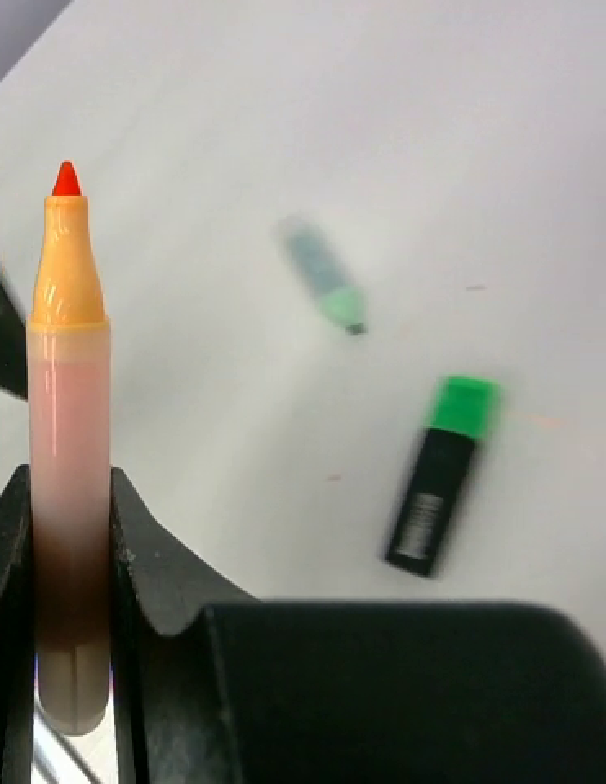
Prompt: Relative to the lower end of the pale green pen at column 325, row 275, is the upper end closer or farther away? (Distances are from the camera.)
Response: Farther away.

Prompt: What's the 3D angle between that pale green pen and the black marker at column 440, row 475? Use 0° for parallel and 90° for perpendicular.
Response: 45°.

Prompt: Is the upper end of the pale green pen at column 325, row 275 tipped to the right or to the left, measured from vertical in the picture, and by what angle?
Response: 33° left.

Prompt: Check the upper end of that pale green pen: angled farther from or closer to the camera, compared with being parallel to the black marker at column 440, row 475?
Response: Farther.

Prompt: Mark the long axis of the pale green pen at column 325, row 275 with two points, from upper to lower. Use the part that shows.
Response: column 288, row 219 and column 362, row 333

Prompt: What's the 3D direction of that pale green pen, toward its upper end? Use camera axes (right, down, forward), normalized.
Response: [-0.37, -0.75, 0.54]

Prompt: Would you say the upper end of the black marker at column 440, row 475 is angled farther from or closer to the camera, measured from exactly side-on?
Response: Farther.

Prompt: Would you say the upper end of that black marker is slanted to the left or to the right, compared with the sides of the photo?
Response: Right.

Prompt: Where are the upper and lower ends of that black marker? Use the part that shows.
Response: column 474, row 378 and column 405, row 569

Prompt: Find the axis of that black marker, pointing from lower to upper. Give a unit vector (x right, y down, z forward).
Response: [0.35, -0.87, 0.34]

